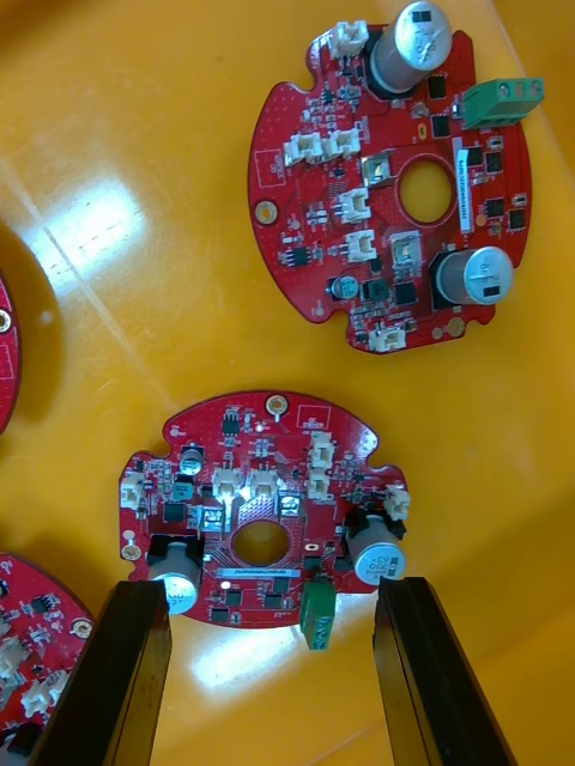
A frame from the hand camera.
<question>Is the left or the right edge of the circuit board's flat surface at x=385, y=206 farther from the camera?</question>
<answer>Right.</answer>
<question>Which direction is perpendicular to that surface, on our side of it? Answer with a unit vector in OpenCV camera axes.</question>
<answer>(0.26, 0.17, -0.95)</answer>
